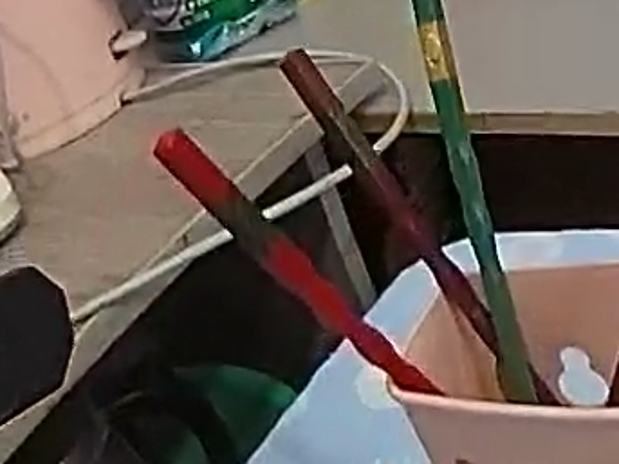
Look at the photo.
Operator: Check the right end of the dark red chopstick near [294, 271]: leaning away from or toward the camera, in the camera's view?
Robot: Away.
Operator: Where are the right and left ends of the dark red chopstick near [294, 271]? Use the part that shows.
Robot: [435, 402] and [159, 136]
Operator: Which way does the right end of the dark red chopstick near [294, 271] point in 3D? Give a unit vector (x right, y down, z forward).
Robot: (0.61, 0.60, 0.52)
